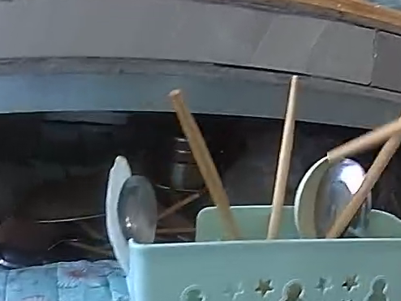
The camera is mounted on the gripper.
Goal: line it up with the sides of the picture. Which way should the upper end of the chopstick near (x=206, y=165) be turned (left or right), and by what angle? Turn it right by 23 deg.
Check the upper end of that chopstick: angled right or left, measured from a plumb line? Left.
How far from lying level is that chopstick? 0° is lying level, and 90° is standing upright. 61 deg.
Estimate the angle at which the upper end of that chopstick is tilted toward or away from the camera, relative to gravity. Toward by 16 deg.
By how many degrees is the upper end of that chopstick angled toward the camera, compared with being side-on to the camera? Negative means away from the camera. 27
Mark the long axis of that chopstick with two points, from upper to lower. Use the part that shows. (x=173, y=90) and (x=237, y=240)
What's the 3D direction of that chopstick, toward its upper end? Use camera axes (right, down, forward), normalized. (-0.35, -0.84, -0.42)
